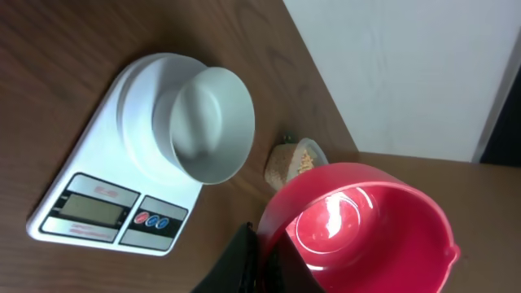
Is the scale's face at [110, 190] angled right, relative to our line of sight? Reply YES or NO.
YES
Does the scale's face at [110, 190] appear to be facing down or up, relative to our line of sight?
Down.
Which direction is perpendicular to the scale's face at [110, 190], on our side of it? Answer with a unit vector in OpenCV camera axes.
x=0.78, y=0.20, z=-0.60
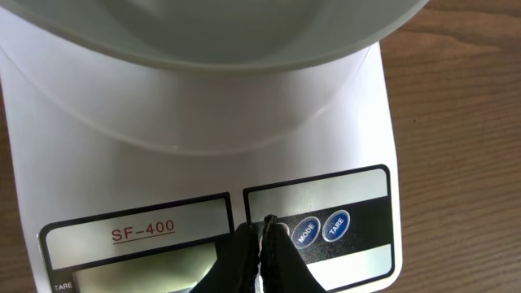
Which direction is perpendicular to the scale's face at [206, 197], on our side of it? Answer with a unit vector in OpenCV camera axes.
x=0.21, y=0.07, z=-0.98
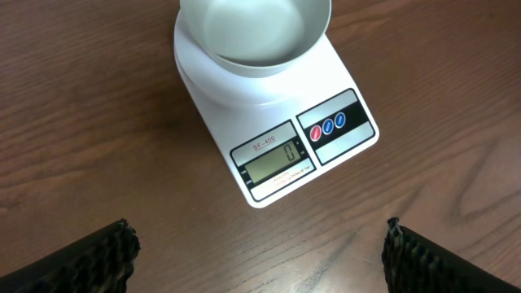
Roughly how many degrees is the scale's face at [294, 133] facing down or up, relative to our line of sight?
Up by 8 degrees.
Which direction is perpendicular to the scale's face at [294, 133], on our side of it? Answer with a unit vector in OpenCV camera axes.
x=0.13, y=-0.08, z=-0.99
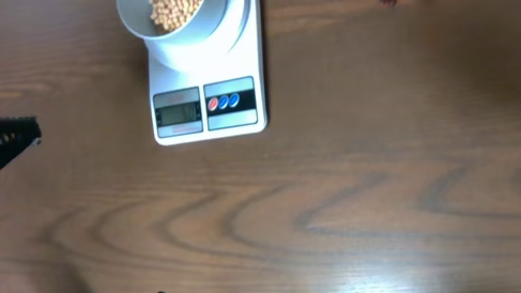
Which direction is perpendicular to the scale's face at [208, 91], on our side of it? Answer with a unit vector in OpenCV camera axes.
x=-0.46, y=-0.05, z=-0.89
